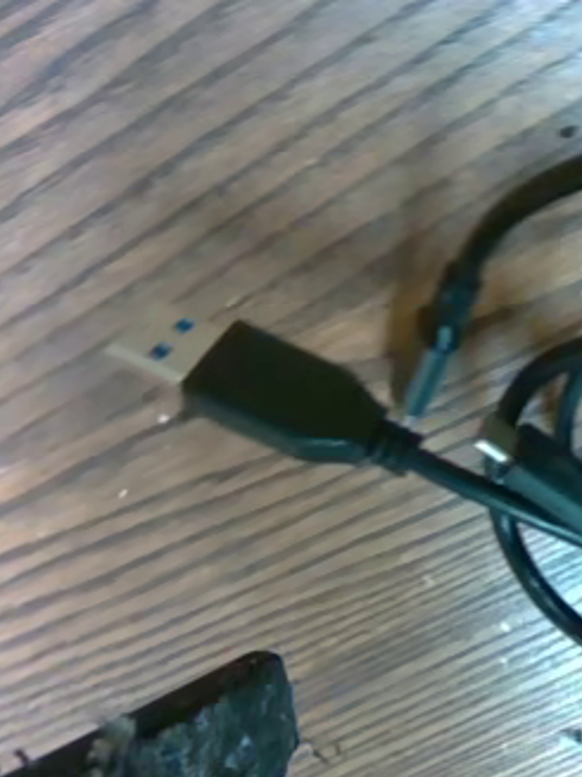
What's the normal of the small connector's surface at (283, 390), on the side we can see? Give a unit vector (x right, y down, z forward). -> x=-0.23, y=-0.37, z=-0.90
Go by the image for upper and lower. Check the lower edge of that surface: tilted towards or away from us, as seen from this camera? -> Towards us.
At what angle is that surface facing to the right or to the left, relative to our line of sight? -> 15° to the left.
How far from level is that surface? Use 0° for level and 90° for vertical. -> 41°.
